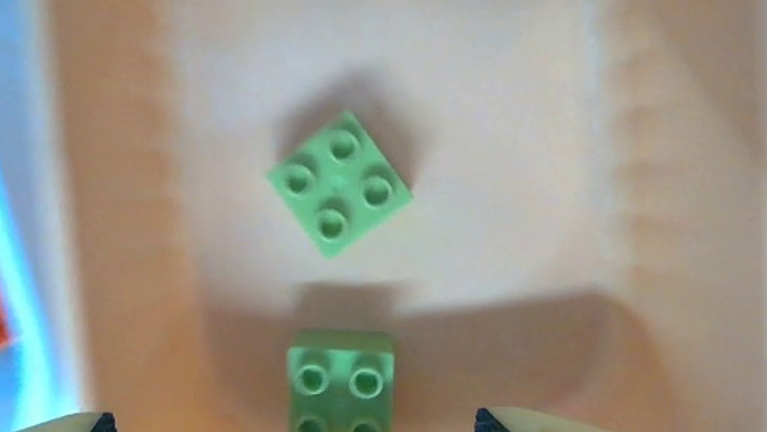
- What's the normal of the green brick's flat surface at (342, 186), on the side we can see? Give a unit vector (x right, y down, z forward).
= [0.04, 0.12, -0.99]
